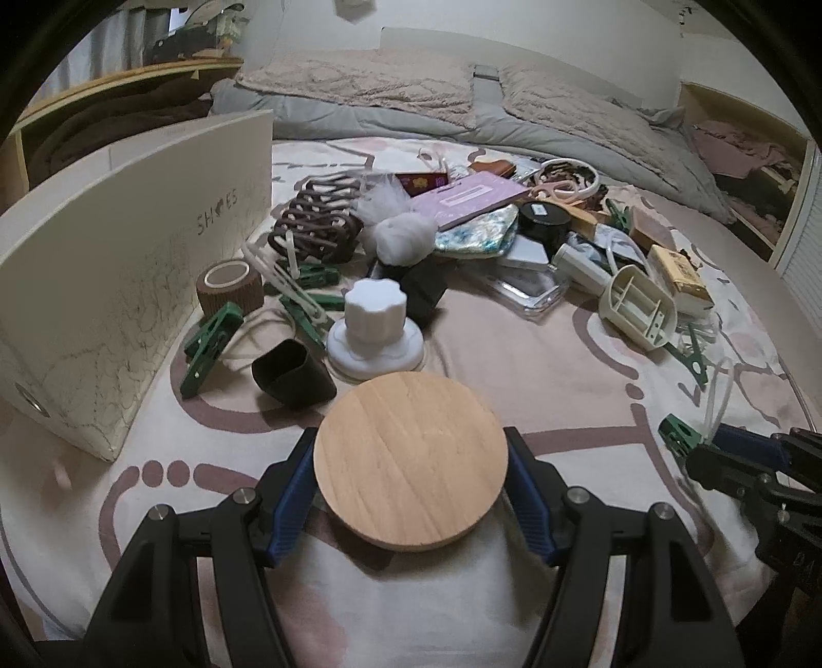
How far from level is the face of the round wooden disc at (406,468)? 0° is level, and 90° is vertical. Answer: 5°
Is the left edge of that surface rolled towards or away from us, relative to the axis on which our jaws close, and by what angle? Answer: 2° away
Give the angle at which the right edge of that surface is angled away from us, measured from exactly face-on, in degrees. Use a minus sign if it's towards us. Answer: -1
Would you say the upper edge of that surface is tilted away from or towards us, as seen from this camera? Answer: Away
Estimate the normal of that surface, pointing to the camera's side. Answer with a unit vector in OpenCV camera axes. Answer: (-0.01, -0.73, -0.68)
